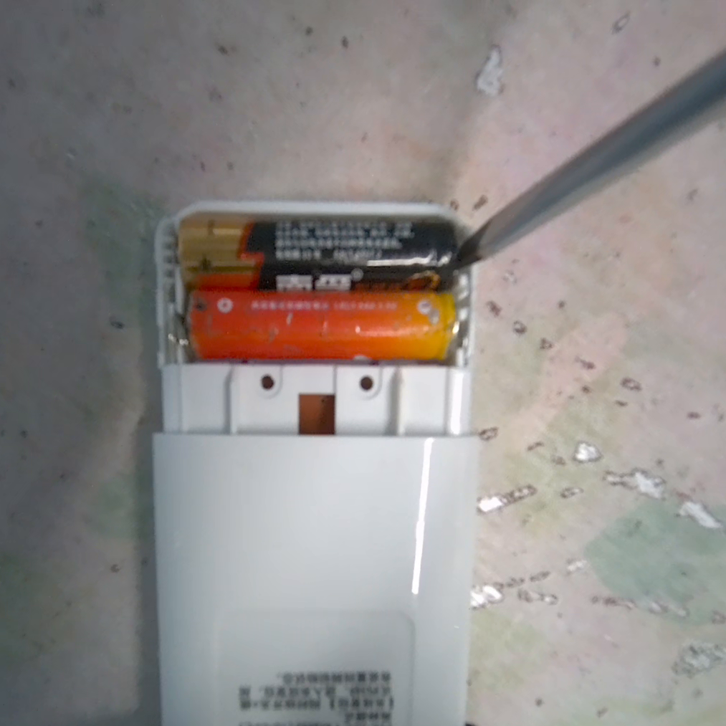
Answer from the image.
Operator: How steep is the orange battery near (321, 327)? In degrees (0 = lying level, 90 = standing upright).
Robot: 2 degrees
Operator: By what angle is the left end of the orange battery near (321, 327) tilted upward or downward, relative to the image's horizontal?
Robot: 0 degrees
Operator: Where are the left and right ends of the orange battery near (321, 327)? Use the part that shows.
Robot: (187, 328) and (457, 326)
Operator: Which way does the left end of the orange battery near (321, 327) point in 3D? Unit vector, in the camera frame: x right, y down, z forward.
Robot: x=-0.99, y=0.00, z=-0.13
